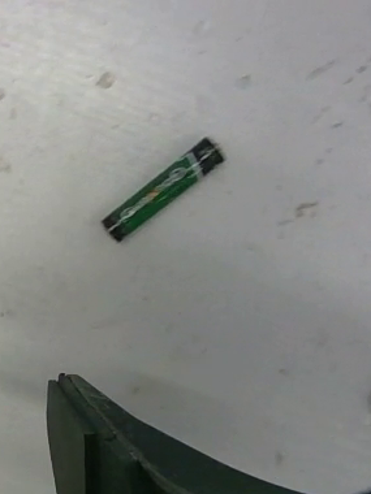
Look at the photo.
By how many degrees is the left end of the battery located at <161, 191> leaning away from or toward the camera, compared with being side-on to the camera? toward the camera by 4 degrees
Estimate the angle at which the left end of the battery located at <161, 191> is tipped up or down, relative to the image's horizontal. down by 38 degrees
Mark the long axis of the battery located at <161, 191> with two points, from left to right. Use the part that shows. <109, 233> and <217, 147>
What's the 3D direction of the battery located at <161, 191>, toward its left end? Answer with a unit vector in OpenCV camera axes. x=-0.79, y=0.61, z=-0.04
